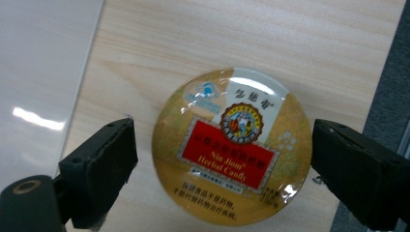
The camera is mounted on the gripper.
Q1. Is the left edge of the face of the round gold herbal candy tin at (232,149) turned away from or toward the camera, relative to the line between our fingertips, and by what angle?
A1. 2° away

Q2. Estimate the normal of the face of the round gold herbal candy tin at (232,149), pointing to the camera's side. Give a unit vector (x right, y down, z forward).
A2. (-0.03, 0.06, -1.00)

